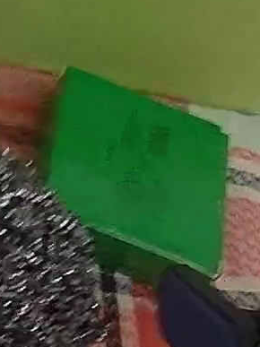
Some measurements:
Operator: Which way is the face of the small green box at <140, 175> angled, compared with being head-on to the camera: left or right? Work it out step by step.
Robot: Normal (right, down, forward): (0.46, -0.49, -0.74)
Result: Right.
